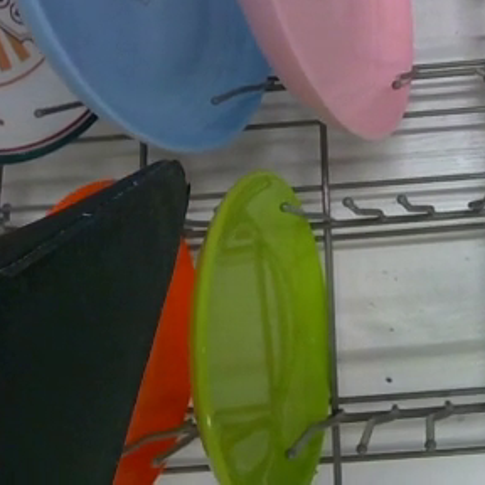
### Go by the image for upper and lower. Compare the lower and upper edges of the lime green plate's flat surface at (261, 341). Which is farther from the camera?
the upper edge

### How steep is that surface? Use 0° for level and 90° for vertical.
81°

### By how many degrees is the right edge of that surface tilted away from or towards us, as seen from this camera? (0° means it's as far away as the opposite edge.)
68° away from us

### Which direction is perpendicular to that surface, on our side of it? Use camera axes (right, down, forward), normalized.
[0.91, -0.13, -0.39]

